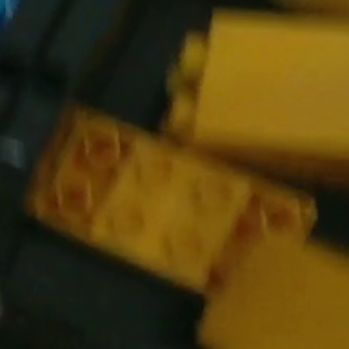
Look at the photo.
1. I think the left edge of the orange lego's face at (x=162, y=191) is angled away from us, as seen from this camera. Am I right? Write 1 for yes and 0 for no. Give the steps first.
Normal (right, down, forward): (0.20, -0.27, -0.94)
Result: 0
